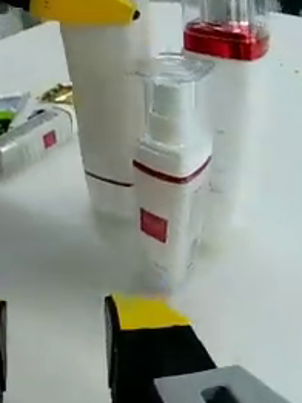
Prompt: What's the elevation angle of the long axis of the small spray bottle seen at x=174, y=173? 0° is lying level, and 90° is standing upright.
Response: 83 degrees

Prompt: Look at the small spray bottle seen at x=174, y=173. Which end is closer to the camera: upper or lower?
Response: the upper end

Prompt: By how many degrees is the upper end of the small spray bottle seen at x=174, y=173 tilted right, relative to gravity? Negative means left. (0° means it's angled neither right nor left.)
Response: 0

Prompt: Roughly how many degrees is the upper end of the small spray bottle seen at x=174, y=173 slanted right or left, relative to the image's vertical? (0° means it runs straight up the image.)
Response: 3 degrees right

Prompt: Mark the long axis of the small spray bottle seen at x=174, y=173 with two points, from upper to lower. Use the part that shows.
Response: x=174, y=54 and x=162, y=291

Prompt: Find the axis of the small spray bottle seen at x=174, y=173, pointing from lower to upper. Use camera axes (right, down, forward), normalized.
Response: x=0.02, y=-0.81, z=-0.58

